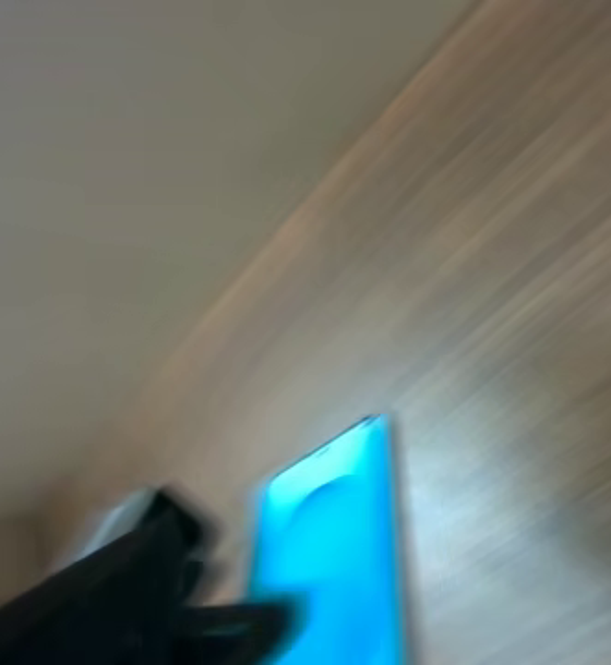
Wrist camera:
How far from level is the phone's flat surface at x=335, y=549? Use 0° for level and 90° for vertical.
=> 37 degrees
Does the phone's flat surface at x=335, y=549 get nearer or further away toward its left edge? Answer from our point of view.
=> further away
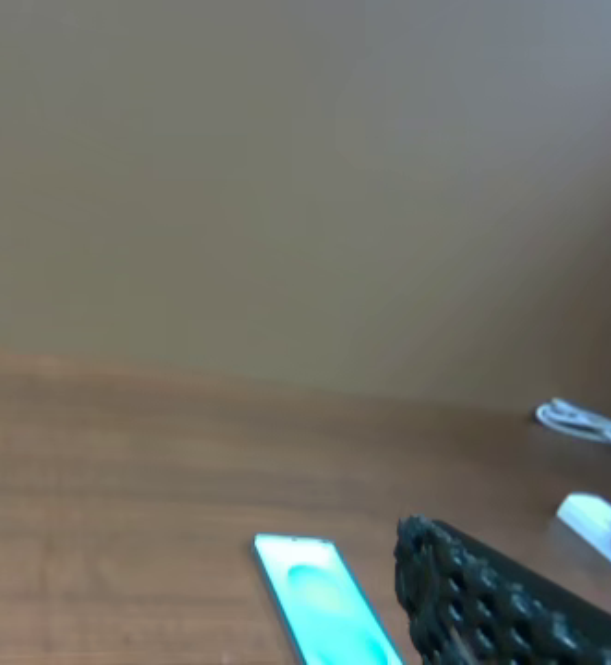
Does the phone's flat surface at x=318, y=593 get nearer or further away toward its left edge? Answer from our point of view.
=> nearer
